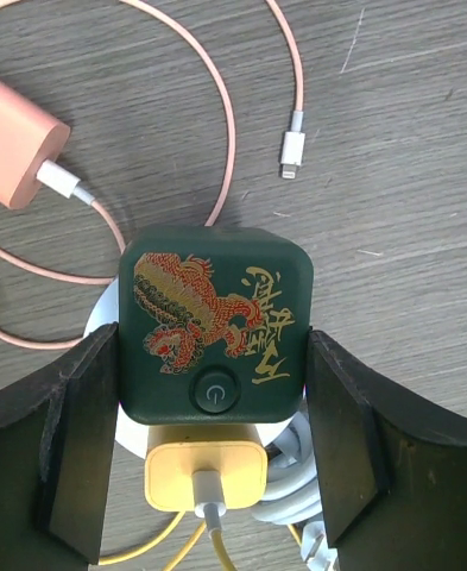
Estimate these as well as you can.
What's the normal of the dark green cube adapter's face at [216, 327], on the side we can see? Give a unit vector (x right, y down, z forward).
(0.11, 0.18, -0.98)

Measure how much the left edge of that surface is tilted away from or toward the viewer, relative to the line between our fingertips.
5° toward the viewer

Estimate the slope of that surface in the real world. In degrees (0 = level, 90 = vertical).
5°

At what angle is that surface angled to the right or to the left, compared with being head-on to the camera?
5° to the right

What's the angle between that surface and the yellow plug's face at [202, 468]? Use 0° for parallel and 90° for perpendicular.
3°

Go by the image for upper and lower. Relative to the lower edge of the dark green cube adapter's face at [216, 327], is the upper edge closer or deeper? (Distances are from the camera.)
Closer

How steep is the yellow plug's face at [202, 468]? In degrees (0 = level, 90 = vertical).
4°

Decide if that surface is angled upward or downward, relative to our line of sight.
Downward

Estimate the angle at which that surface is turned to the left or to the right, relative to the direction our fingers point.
6° to the right

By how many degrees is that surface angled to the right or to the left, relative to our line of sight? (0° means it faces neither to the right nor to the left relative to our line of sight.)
3° to the right

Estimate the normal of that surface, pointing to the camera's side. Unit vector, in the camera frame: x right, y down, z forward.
(0.11, 0.23, -0.97)

